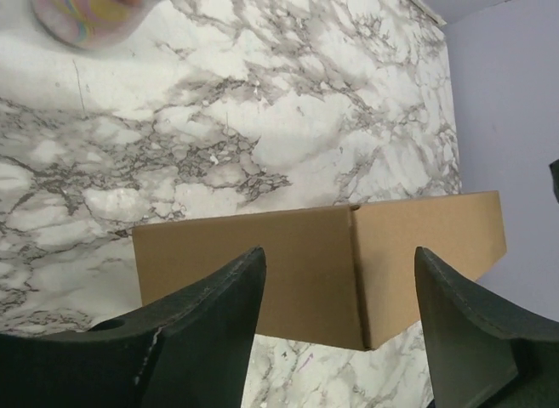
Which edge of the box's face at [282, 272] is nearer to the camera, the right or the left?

Right.

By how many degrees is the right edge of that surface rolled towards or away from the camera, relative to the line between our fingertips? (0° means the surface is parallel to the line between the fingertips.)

Towards by 34°.

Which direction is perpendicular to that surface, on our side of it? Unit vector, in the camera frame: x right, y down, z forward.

x=-0.71, y=0.03, z=-0.70

